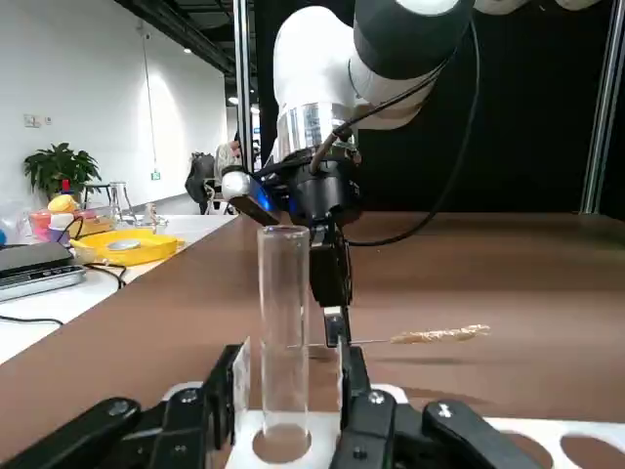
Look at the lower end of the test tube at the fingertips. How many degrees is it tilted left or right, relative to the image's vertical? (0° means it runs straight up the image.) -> 0 deg
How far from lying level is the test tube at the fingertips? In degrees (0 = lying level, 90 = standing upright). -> 87 deg
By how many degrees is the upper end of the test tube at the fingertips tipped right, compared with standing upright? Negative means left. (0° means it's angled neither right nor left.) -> 2
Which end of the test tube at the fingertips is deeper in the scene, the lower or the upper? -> lower
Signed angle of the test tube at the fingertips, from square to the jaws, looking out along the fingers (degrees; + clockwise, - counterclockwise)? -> 2
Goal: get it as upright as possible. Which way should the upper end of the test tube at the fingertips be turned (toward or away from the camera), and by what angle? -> turn it 2 deg away from the camera
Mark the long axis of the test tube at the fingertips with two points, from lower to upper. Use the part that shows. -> (283,448) and (284,226)
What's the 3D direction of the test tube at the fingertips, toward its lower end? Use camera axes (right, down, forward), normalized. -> x=-0.03, y=0.97, z=0.24
